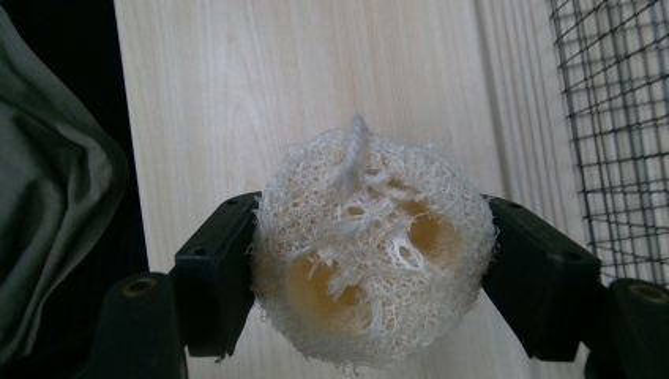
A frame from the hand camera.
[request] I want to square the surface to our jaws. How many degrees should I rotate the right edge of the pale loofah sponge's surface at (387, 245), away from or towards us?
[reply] turn it 2 deg towards us
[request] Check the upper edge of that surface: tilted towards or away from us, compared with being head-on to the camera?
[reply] towards us
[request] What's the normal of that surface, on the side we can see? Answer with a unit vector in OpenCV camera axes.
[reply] (0.04, 0.07, -1.00)
